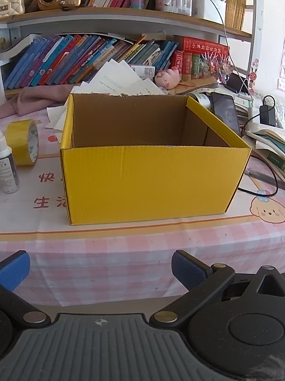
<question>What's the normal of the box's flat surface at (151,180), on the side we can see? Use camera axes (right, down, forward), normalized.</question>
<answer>(0.23, 0.65, -0.73)</answer>
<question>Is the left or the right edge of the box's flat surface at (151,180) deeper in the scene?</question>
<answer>right</answer>
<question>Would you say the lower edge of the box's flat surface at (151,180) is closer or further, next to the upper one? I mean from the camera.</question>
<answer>further</answer>
